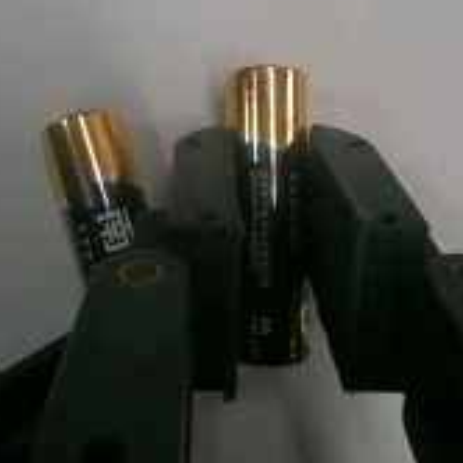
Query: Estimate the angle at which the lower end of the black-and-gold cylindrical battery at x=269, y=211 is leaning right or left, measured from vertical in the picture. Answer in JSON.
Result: {"direction": "right", "degrees": 3}
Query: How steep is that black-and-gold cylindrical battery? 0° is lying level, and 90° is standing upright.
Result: 5°
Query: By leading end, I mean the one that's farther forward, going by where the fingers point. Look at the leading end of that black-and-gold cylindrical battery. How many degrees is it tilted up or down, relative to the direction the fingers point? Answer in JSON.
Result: {"direction": "up", "degrees": 70}
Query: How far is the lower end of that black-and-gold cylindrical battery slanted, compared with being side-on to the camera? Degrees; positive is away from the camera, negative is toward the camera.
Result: 3
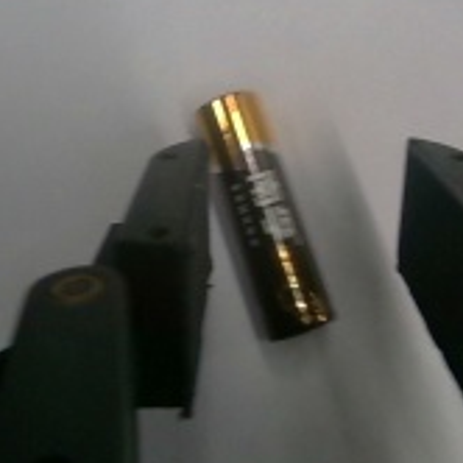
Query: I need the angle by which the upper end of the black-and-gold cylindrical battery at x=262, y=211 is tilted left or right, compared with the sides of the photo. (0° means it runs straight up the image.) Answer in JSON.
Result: {"direction": "left", "degrees": 18}
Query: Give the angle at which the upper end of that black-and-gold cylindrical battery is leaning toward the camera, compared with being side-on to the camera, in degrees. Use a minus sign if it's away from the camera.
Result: -5
